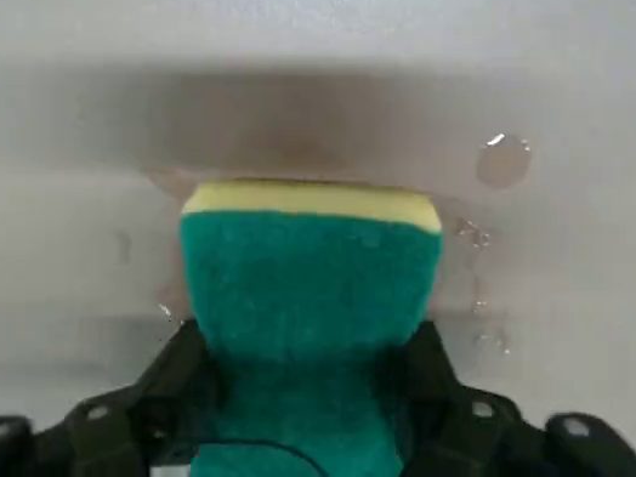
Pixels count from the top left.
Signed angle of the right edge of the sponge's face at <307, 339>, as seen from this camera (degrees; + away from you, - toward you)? -1
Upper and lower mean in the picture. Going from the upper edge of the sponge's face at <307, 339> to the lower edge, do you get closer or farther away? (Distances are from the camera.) farther away
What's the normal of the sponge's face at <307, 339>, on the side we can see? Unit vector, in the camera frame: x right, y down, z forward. [0.00, 0.34, -0.94]
